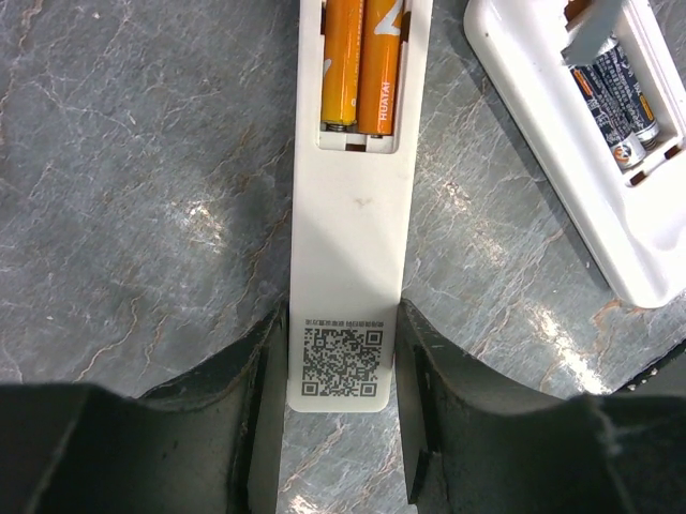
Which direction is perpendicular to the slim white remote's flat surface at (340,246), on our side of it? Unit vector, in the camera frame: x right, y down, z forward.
(0.07, 0.29, -0.96)
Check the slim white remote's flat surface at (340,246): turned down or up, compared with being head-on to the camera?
down
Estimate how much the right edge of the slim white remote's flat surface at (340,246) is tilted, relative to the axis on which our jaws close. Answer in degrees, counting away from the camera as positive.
5
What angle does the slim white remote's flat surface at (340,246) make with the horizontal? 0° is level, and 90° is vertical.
4°
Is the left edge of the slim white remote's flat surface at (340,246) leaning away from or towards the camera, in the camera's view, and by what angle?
towards the camera by 4°
